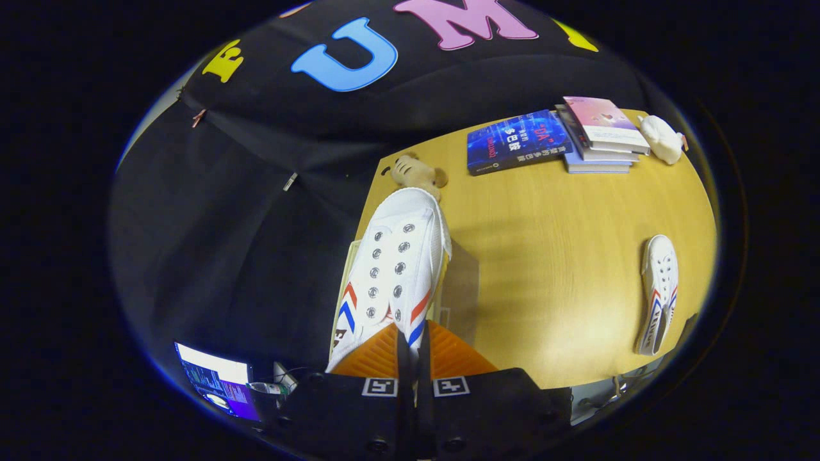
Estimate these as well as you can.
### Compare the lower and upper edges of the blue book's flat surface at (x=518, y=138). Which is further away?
upper

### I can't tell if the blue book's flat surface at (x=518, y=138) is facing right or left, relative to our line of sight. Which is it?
left

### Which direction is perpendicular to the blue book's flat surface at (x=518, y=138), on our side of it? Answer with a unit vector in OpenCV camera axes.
[-0.69, -0.40, -0.61]

